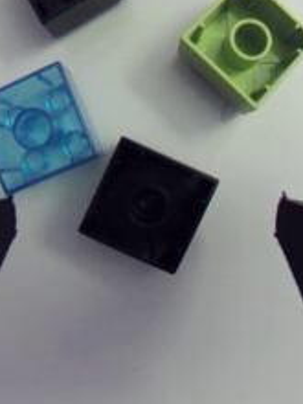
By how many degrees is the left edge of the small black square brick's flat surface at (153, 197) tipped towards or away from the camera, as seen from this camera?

1 degree towards

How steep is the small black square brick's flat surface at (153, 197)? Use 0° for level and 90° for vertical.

6 degrees

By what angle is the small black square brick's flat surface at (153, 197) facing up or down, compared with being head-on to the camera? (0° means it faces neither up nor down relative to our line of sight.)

1 degree down

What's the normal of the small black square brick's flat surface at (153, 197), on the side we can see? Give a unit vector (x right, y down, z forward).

(0.01, 0.03, -1.00)

